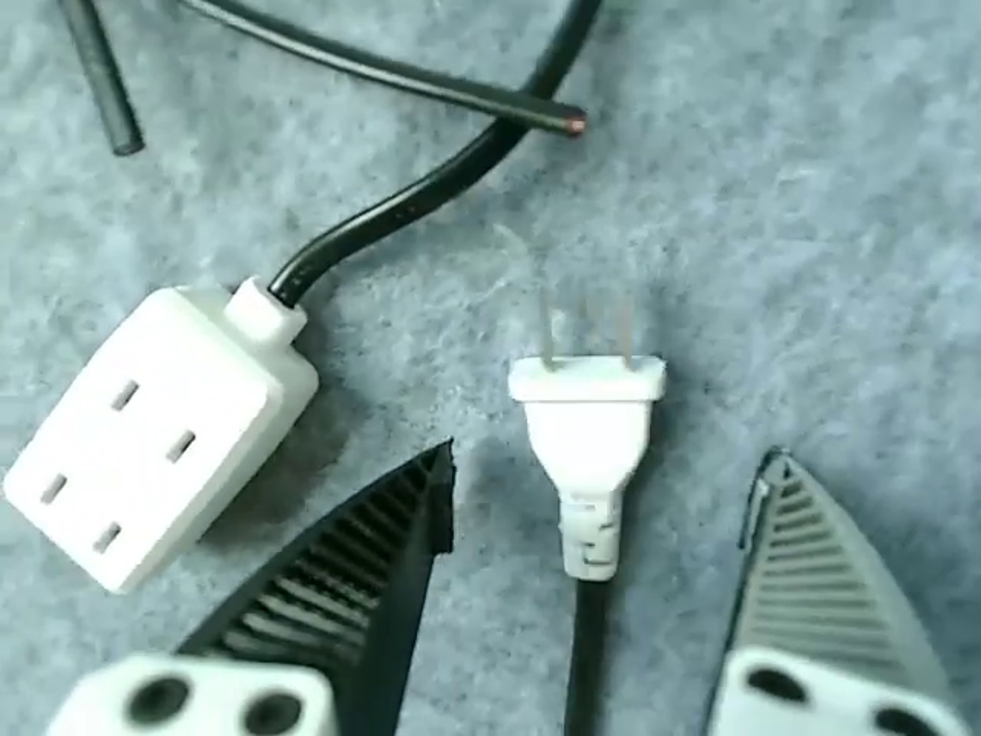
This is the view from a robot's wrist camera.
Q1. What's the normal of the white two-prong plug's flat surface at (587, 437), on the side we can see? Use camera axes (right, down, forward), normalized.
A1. x=-0.18, y=0.27, z=-0.95

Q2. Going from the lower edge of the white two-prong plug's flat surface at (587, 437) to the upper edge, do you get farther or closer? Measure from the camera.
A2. closer

